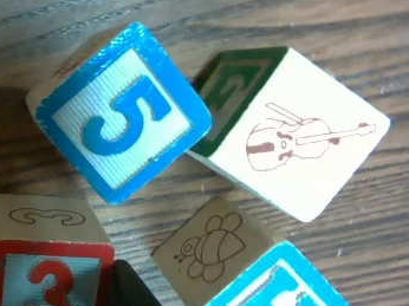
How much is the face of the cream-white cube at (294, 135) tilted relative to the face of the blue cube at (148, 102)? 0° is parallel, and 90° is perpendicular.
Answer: 1 degree
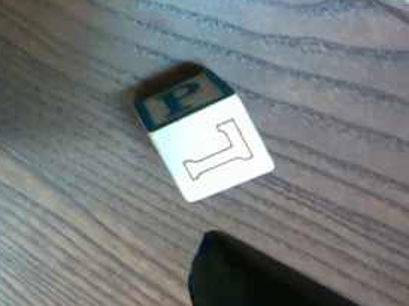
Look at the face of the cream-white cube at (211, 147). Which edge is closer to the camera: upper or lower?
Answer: the upper edge
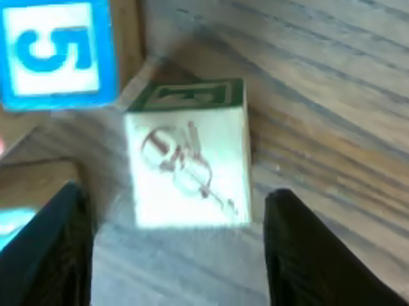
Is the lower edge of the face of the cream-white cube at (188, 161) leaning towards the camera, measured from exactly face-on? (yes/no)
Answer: no
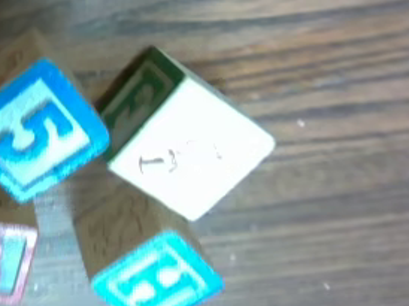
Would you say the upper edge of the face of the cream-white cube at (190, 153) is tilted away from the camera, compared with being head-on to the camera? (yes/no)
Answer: no
